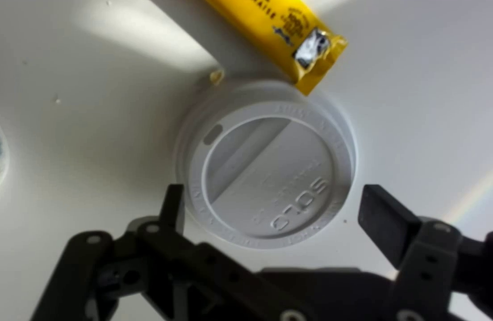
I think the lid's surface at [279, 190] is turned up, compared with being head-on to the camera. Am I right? No.
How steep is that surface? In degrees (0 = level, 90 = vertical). 1 degree.
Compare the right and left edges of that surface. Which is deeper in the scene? The right edge.
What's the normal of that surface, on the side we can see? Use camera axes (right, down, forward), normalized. x=0.13, y=0.38, z=-0.92
